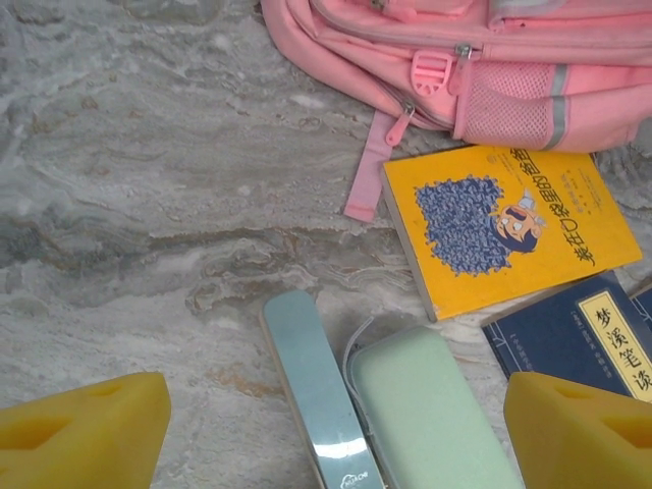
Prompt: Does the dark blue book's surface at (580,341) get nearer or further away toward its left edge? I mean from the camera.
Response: Nearer

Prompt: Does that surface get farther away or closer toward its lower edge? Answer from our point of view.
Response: Closer

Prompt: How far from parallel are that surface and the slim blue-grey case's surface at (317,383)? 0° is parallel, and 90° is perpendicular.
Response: 6 deg

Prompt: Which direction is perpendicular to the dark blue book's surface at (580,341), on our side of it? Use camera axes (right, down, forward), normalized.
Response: [0.07, -0.32, -0.94]

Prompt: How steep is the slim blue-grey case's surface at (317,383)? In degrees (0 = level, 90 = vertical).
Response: 8 deg

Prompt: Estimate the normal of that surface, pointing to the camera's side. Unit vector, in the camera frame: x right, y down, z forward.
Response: [0.07, -0.22, -0.97]

